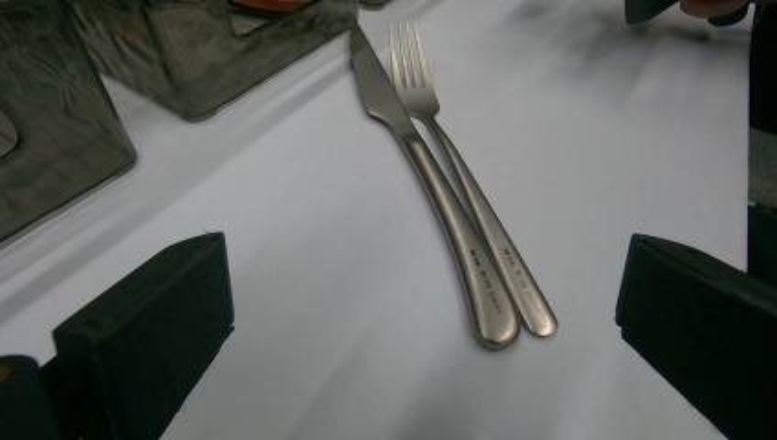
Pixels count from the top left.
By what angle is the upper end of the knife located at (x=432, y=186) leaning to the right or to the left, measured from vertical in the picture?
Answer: Left by 30°
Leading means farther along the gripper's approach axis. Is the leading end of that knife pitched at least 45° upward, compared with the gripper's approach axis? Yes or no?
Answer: No
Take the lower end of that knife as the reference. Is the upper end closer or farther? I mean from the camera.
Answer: Farther
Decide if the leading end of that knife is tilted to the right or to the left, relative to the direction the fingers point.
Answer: Left
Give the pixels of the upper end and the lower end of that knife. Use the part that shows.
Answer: (x=343, y=31) and (x=519, y=340)
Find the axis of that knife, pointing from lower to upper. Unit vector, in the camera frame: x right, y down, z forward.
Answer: (-0.34, -0.75, 0.57)
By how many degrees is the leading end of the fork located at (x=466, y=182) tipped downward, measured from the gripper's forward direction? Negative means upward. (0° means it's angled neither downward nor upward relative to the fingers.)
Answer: -36
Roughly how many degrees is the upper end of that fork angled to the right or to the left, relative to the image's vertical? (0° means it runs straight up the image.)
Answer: Left by 28°
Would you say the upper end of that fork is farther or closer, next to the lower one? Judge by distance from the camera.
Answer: Farther
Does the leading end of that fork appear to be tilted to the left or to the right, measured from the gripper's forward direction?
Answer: Left
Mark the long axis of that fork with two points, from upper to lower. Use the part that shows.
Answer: (x=384, y=30) and (x=549, y=335)
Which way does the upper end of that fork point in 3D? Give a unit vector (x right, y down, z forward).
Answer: (-0.27, -0.77, 0.58)
